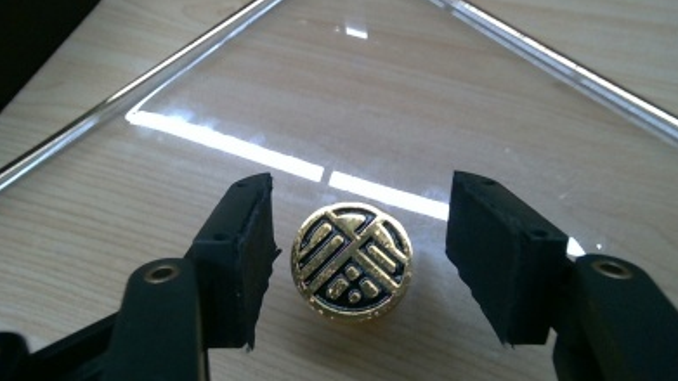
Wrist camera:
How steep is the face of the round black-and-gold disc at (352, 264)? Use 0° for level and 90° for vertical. 12°
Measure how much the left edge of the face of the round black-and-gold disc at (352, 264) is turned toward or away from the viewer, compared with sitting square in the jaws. away by 5°
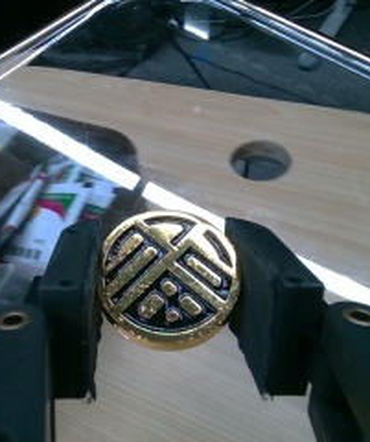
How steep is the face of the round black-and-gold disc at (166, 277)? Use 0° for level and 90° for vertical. 14°
